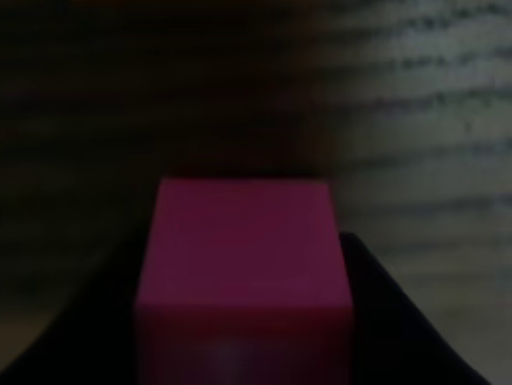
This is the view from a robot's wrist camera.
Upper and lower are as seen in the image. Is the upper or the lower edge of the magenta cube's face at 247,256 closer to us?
lower
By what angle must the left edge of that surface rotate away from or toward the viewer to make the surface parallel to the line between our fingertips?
turn it away from the viewer by 3 degrees
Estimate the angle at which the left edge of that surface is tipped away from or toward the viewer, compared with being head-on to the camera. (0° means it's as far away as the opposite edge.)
toward by 5 degrees
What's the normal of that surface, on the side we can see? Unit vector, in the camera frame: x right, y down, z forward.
[0.06, -0.81, -0.59]
